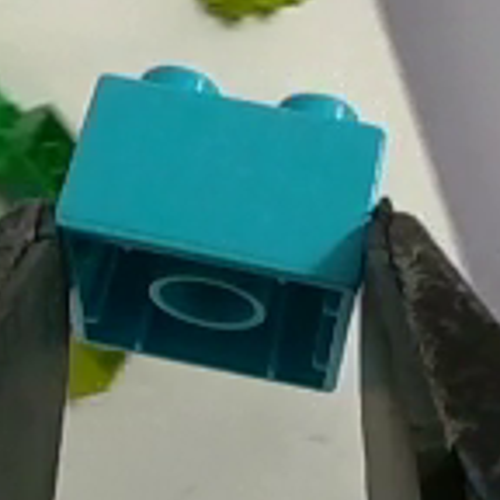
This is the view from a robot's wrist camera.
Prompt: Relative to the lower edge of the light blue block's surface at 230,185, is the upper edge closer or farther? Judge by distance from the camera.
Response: farther

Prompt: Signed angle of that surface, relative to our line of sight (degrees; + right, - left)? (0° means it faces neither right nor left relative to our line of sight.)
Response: 2

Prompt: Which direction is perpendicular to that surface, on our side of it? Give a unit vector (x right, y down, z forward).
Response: (0.05, -0.45, -0.89)

